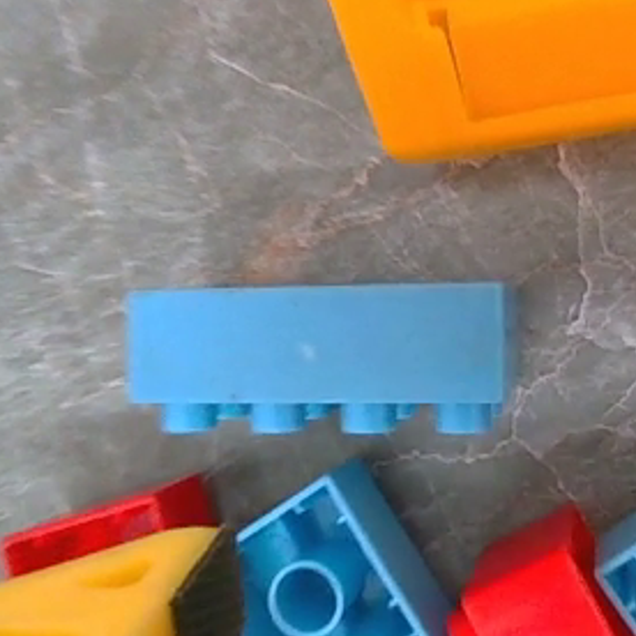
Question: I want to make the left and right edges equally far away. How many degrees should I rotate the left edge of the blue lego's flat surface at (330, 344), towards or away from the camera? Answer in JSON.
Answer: {"turn": "towards", "degrees": 16}

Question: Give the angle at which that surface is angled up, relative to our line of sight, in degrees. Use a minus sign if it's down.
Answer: -5

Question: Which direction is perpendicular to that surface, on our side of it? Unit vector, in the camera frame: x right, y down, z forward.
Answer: [-0.29, 0.06, -0.96]

